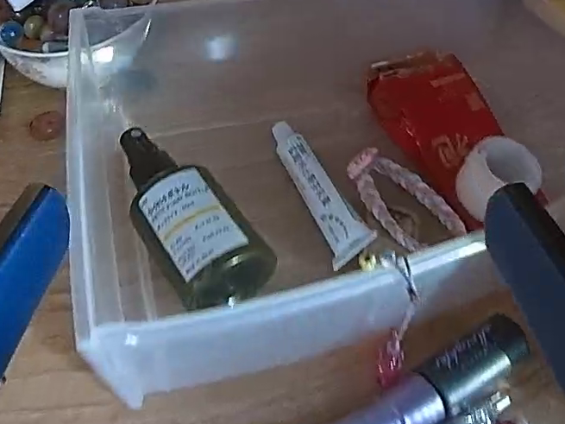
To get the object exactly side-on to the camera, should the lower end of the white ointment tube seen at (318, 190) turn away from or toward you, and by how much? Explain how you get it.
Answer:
Ends: lower (360, 256); upper (275, 123)
Axis, upper to lower (right, down, forward): [0.43, 0.76, -0.49]
Result: Turn it away from me by 30 deg
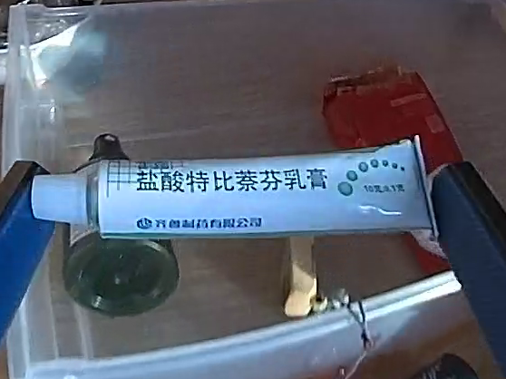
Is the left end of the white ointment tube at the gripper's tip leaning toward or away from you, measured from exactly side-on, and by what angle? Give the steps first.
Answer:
Ends: left (30, 198); right (432, 185)
Axis, right to left (right, down, forward): [-0.99, 0.04, -0.11]
Result: Toward me by 5 deg
